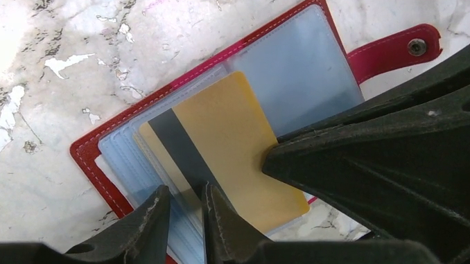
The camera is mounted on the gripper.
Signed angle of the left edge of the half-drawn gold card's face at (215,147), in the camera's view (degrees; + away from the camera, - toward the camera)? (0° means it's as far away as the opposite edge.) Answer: -6
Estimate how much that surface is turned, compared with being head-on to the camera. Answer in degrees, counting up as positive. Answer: -12
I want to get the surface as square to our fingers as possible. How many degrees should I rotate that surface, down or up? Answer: Turn it down by 36 degrees.
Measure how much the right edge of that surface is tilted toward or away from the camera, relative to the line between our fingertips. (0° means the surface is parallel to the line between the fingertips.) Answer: Away by 3 degrees.
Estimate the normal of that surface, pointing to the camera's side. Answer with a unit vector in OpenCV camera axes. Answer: [0.16, 0.16, -0.97]
